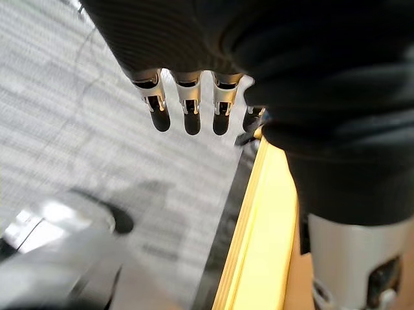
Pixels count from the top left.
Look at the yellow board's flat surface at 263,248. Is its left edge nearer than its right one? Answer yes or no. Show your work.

Normal (right, down, forward): (0.39, -0.24, -0.89)
Result: Yes.

